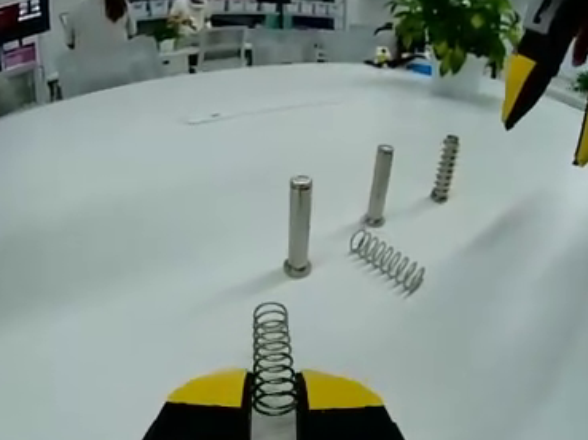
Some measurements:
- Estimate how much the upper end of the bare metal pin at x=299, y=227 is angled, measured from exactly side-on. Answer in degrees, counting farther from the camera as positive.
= -34
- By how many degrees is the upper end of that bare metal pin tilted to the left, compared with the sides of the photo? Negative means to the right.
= -3
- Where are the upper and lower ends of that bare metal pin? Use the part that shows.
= x=302, y=176 and x=296, y=278
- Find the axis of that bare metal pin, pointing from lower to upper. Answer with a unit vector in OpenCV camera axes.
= x=0.04, y=-0.84, z=-0.54
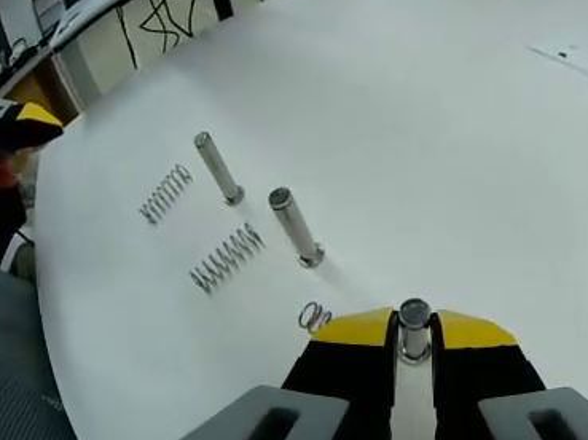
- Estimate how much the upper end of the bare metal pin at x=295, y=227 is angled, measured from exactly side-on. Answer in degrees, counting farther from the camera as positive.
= -54
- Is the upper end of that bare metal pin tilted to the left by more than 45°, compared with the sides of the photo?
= nope
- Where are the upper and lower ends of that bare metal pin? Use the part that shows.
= x=275, y=189 and x=317, y=265
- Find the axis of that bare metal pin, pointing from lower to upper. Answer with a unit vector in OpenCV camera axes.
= x=-0.29, y=-0.55, z=-0.78
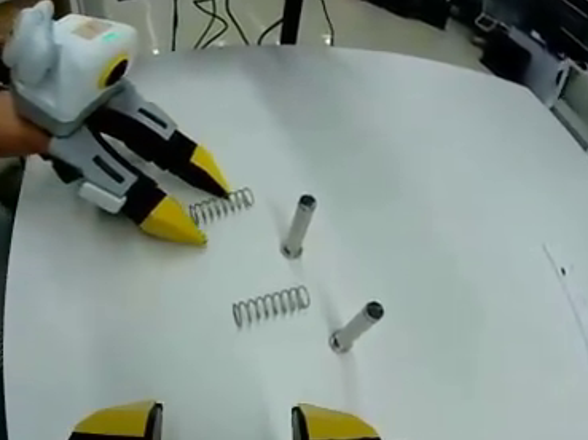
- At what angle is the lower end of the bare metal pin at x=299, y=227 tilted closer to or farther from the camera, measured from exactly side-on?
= farther from the camera by 51°
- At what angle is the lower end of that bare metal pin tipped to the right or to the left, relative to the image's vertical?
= to the left by 20°
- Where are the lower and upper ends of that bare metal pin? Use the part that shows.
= x=287, y=257 and x=310, y=195
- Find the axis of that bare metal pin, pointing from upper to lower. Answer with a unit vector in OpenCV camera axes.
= x=-0.20, y=0.61, z=0.77
